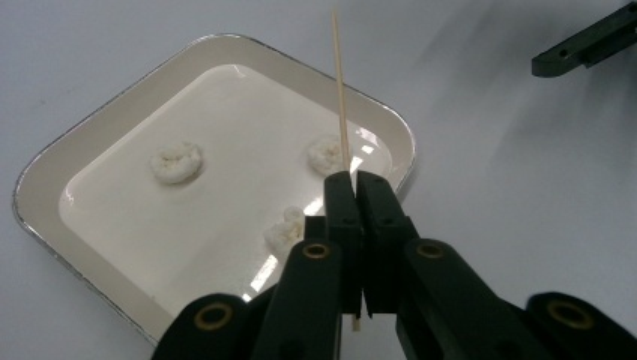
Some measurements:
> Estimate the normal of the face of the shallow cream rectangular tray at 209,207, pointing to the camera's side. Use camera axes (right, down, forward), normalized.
x=0.04, y=-0.50, z=-0.87
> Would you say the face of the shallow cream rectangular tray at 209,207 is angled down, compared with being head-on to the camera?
no
